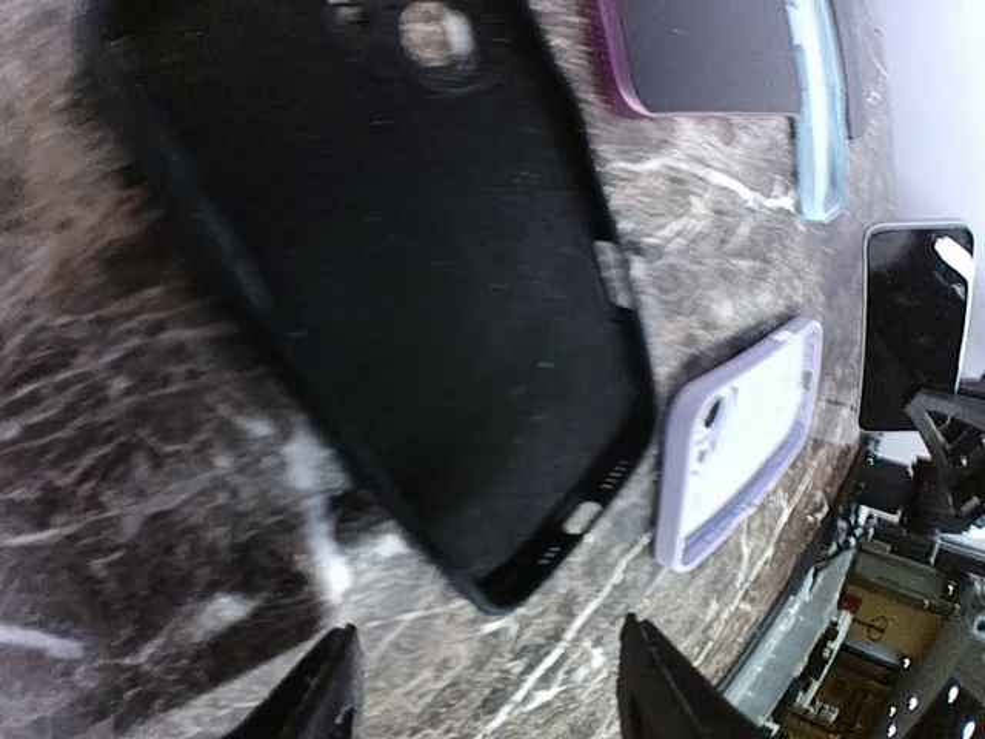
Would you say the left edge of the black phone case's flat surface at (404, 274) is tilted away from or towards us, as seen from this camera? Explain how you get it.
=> Normal (right, down, forward): (0.64, 0.20, -0.74)
Result: Towards us
